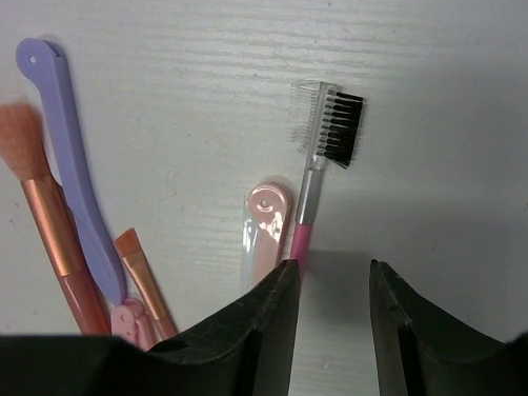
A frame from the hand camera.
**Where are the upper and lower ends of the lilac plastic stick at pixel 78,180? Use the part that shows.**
37,39 and 115,306

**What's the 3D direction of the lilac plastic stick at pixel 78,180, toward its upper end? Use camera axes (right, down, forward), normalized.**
[-0.18, -0.97, -0.18]

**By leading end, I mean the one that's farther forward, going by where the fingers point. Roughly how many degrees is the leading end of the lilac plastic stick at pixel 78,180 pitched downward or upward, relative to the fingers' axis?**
Up by 55 deg.

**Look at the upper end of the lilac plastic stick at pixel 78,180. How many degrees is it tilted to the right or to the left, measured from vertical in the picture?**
Left by 16 deg.

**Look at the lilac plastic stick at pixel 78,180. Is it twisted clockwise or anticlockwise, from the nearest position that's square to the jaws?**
Anticlockwise.

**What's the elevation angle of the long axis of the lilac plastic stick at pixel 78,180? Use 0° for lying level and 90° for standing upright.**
1 deg.

